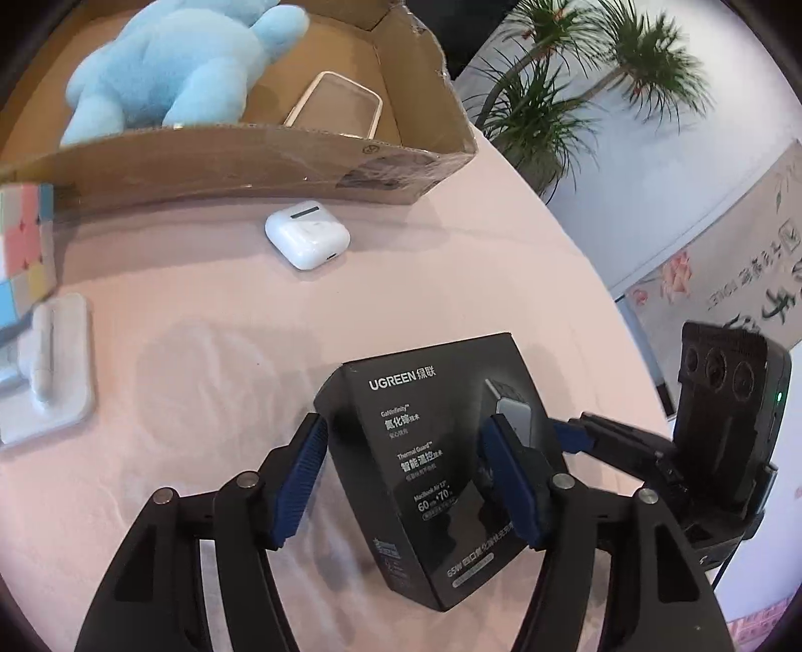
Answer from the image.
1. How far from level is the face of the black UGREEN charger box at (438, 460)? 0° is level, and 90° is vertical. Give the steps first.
Normal (right, down, forward): [0.43, -0.45, -0.78]
Up: [0.48, -0.48, -0.74]
Result: 4 degrees
